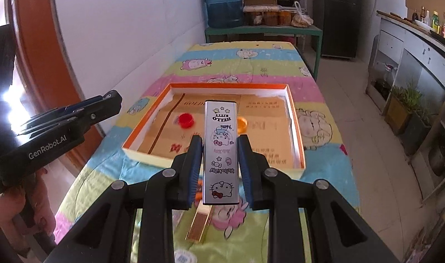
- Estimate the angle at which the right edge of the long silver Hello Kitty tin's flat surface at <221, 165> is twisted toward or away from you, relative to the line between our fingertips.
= Away from me by 3°.
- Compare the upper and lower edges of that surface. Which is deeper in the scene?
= The upper edge.
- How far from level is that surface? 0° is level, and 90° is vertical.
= 26°.
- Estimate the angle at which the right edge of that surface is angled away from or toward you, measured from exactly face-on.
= Away from me by 3°.
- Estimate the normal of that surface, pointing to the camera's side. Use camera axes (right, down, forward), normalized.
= (0.07, -0.33, -0.94)
